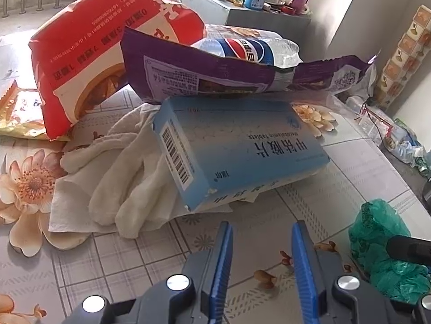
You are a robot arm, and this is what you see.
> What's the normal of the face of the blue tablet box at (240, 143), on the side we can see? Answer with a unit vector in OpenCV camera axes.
(0.46, -0.54, -0.70)
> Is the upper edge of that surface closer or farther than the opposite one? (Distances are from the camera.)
Farther
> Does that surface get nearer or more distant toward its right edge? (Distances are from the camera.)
More distant
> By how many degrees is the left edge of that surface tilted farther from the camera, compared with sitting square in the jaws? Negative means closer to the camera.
-34
